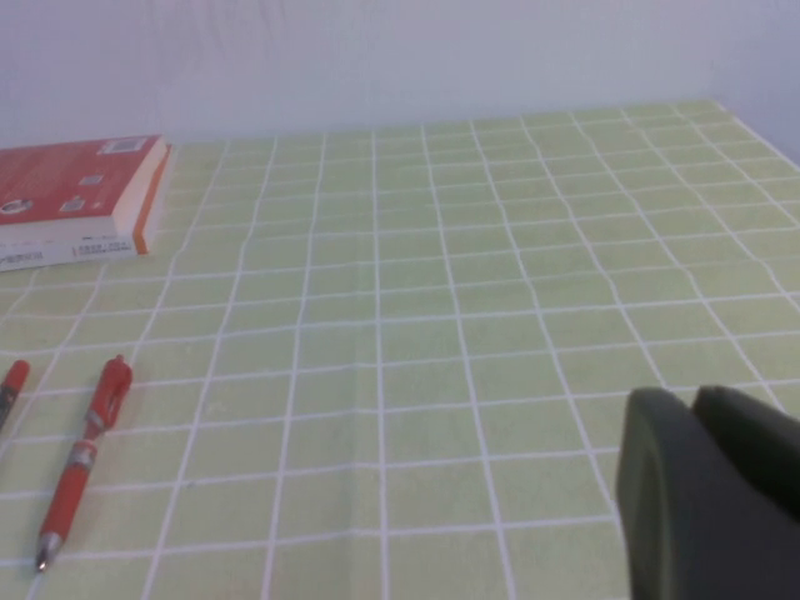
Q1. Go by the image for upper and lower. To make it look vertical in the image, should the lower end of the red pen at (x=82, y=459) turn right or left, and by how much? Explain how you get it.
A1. Ends: lower (x=37, y=571); upper (x=124, y=356)
Result: turn it right by 22 degrees

